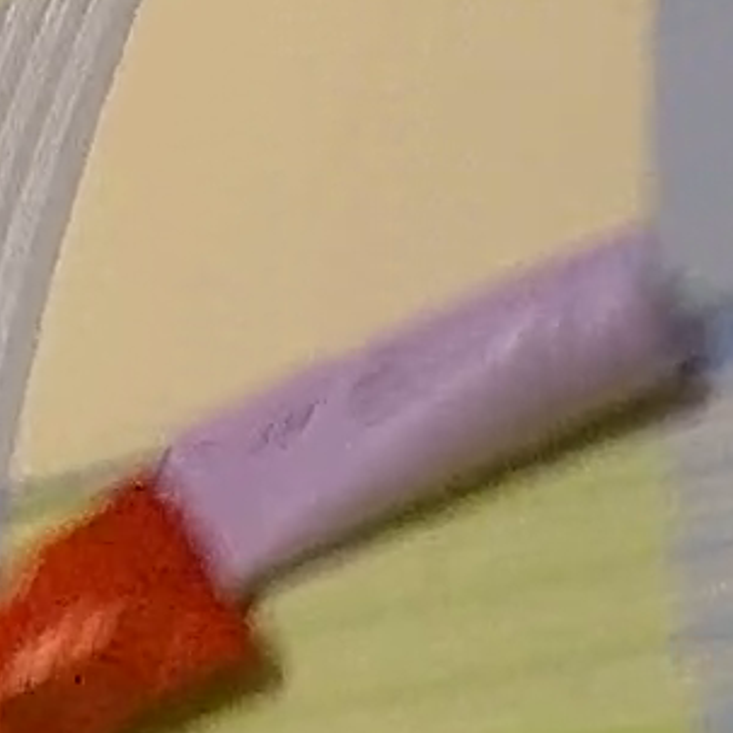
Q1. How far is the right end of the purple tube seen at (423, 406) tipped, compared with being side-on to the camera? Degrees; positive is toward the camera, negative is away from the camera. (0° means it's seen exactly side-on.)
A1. 17

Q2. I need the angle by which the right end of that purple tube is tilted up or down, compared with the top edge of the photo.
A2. Up by 25°

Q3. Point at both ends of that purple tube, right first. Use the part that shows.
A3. (676, 295) and (176, 524)

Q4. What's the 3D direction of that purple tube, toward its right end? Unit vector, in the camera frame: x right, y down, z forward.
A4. x=0.88, y=-0.37, z=-0.31

